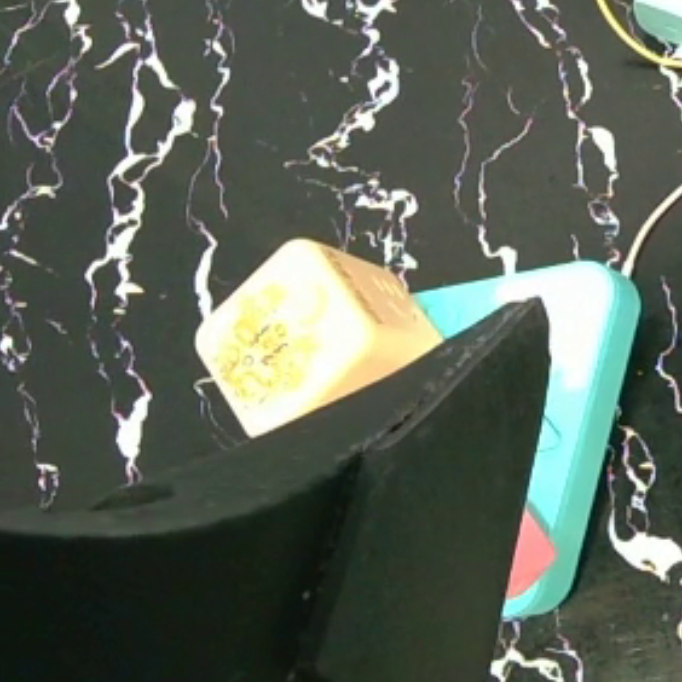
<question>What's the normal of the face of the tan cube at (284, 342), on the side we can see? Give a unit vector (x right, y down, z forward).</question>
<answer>(-0.58, -0.18, -0.79)</answer>
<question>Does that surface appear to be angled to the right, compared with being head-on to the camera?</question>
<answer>No.</answer>
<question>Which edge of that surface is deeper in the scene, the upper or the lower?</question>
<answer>Upper.</answer>
